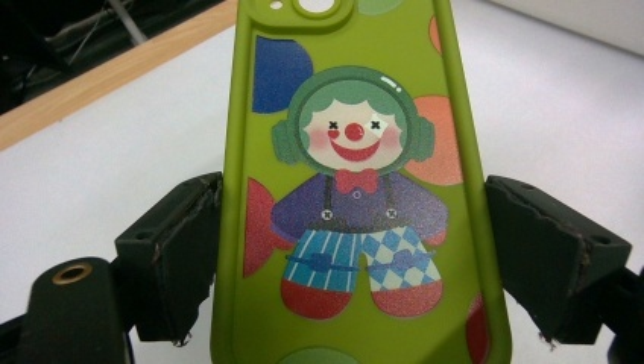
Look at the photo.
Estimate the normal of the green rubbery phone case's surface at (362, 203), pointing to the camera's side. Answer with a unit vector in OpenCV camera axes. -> (0.01, -0.31, -0.95)
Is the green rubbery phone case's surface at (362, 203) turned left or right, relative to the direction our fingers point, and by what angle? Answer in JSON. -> {"direction": "right", "degrees": 1}
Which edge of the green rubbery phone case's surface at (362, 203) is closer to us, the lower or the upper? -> lower
